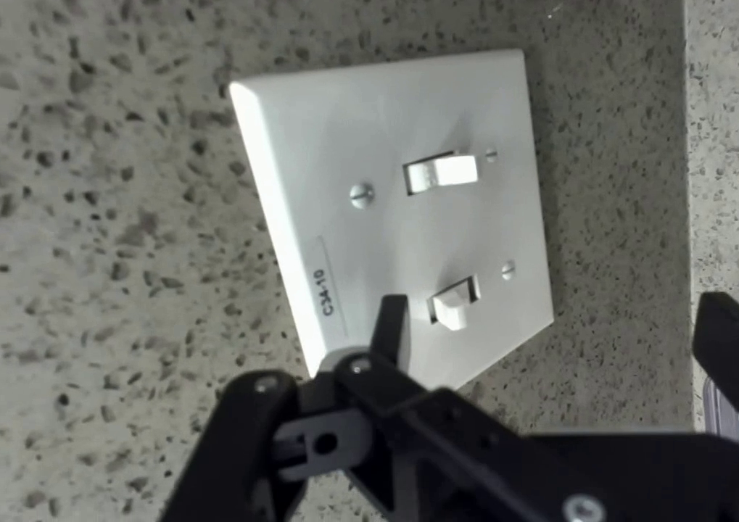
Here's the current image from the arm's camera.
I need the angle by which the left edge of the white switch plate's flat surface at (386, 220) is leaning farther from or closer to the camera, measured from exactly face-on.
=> 39 degrees closer
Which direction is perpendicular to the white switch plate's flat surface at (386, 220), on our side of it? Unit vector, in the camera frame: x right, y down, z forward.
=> [0.60, 0.11, -0.80]
